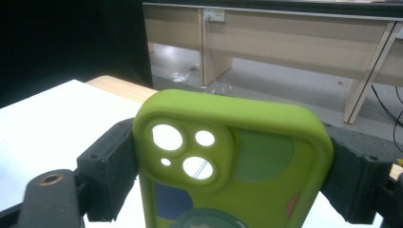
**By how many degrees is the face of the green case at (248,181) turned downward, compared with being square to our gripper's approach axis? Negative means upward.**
5

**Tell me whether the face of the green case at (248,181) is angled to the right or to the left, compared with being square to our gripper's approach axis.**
left

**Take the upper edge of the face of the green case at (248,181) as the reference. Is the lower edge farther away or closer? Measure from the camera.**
farther away

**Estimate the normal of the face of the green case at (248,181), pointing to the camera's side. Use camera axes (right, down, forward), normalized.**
x=-0.14, y=0.38, z=-0.91

